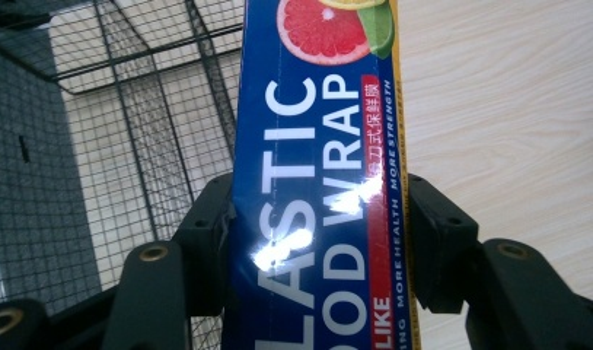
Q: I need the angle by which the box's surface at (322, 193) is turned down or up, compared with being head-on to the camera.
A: up by 11 degrees
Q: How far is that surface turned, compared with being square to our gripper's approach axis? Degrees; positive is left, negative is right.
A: 7
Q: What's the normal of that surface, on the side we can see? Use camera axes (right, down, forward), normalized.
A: [-0.07, -0.24, -0.97]
